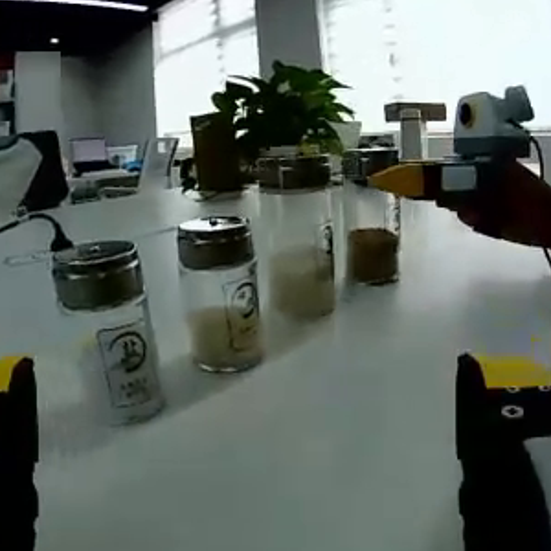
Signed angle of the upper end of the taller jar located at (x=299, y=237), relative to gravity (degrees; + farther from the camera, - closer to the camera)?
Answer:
1
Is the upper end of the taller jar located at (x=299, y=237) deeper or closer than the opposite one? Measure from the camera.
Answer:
Closer.
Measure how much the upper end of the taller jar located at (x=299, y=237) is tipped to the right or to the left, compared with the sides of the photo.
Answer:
Left by 4 deg.
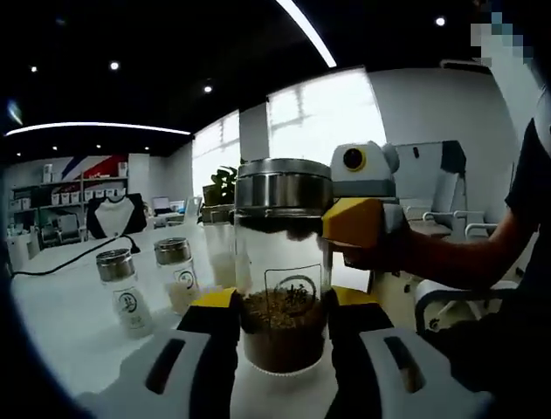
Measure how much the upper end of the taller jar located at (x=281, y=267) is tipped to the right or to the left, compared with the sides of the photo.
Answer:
Left by 1 deg.
